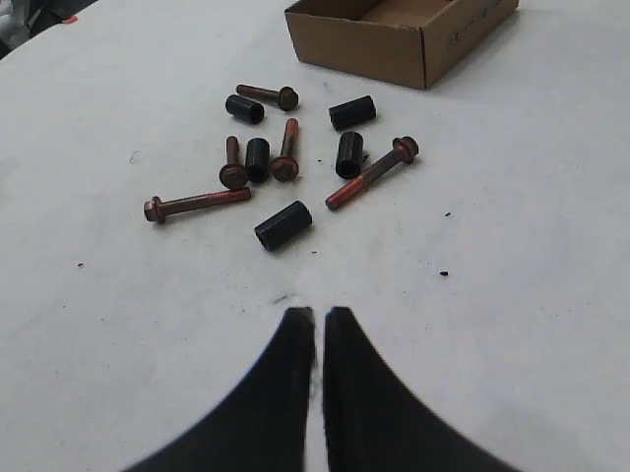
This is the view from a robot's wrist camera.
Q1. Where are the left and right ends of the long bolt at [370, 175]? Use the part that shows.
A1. [328, 207] and [415, 141]

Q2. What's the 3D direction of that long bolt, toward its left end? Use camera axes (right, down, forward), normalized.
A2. x=-0.77, y=0.60, z=-0.23

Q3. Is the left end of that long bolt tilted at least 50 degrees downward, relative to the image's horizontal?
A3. No.

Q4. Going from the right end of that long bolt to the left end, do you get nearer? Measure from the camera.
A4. Yes.

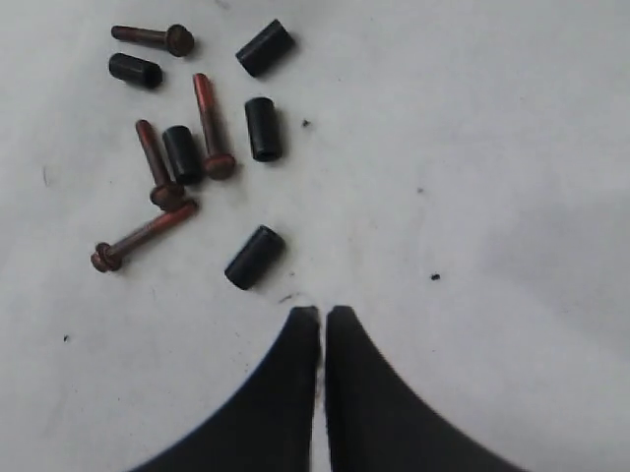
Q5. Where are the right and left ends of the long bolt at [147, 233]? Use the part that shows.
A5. [197, 203] and [93, 265]

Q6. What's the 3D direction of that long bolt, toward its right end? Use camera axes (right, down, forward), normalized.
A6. x=0.86, y=-0.49, z=-0.15

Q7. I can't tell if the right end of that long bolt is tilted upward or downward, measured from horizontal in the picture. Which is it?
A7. Upward.

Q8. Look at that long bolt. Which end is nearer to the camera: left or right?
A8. The right end.

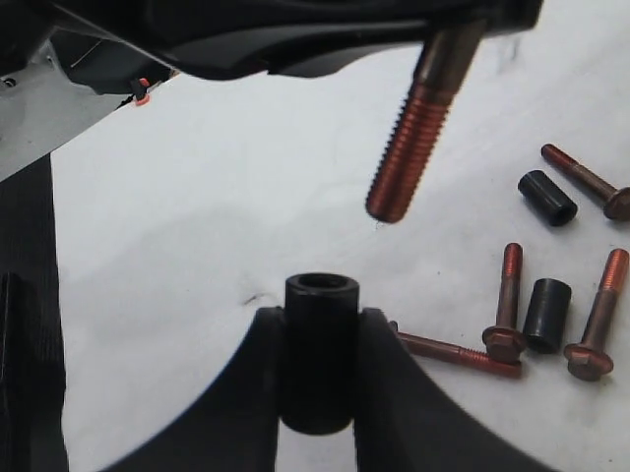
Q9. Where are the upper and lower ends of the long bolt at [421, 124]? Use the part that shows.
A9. [463, 13] and [384, 222]

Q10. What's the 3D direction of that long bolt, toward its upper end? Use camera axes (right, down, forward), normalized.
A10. x=0.24, y=-0.81, z=-0.53

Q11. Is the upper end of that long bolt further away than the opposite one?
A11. No.

